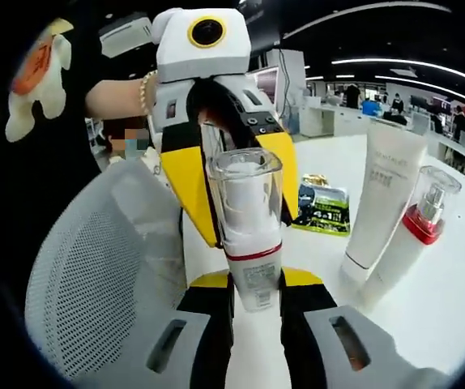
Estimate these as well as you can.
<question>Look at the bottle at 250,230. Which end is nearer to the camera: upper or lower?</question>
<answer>Upper</answer>
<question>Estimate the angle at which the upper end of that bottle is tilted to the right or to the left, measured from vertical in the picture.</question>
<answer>5 degrees left</answer>
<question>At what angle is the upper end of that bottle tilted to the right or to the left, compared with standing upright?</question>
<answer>4 degrees right</answer>
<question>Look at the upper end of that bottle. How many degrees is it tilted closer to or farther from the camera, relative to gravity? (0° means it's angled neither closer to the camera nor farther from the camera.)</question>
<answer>6 degrees farther</answer>
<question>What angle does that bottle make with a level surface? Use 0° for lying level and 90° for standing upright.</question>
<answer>83 degrees</answer>
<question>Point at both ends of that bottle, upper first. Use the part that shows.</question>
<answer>244,148 and 258,310</answer>
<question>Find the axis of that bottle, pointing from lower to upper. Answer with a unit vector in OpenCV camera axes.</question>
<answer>[-0.11, -0.91, -0.40]</answer>
